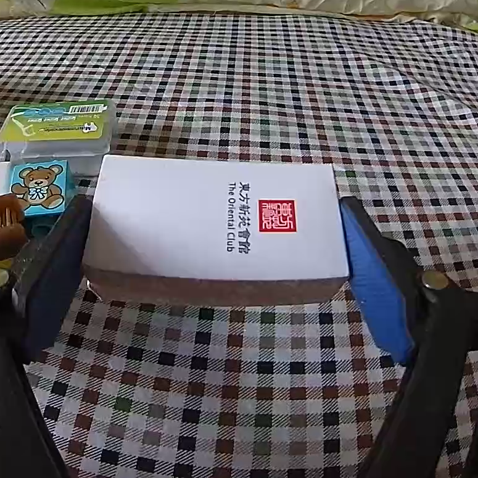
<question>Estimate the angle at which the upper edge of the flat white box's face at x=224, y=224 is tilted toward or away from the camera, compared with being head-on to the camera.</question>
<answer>away by 26 degrees</answer>
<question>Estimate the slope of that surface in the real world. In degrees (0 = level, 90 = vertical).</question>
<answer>12 degrees</answer>
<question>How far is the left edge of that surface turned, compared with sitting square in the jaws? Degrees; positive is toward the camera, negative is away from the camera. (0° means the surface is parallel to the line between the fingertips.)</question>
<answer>0</answer>
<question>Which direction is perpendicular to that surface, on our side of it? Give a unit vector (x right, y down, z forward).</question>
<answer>[0.06, -0.40, -0.91]</answer>
